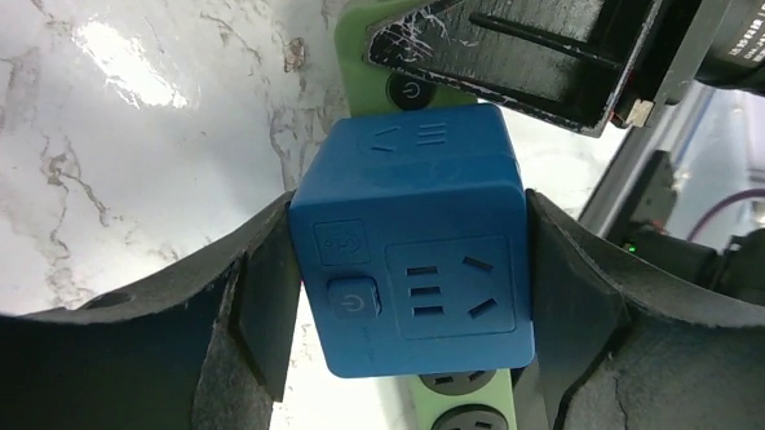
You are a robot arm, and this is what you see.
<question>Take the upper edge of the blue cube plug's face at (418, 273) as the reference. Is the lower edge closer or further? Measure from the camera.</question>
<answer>further</answer>
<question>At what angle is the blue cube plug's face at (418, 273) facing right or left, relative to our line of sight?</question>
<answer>left by 2°</answer>
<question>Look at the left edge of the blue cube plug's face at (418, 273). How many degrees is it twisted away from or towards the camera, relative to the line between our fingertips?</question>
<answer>away from the camera by 2°</answer>
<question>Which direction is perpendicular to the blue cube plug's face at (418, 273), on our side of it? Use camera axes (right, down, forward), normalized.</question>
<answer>(-0.10, 0.47, -0.88)</answer>
